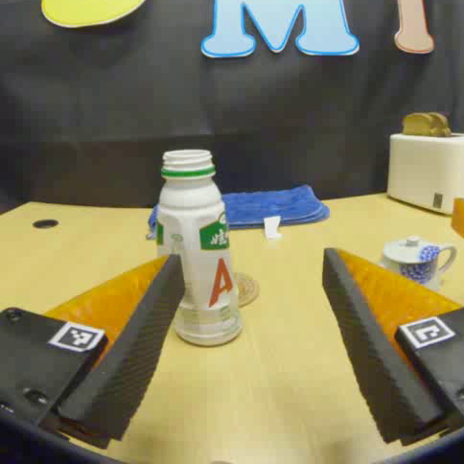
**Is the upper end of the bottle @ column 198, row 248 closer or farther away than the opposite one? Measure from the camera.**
closer

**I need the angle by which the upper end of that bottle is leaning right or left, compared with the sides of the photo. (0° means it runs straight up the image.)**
left by 10 degrees

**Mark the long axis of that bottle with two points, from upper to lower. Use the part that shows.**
column 185, row 149 and column 218, row 345

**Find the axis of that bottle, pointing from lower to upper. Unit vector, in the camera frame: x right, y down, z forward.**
x=-0.09, y=-0.92, z=-0.38

